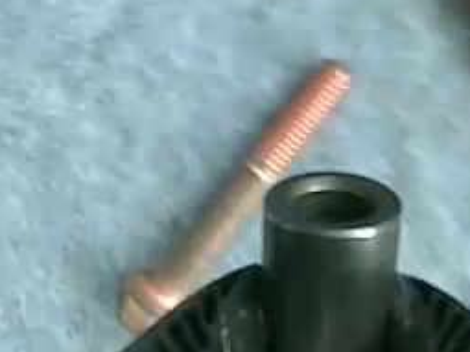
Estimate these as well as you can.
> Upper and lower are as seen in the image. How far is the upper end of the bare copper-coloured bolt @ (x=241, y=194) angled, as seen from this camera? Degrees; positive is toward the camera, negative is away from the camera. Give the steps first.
Ends: upper (x=341, y=64); lower (x=134, y=334)
Axis, lower to upper (right, down, forward): [0.59, -0.79, -0.18]
Result: 12
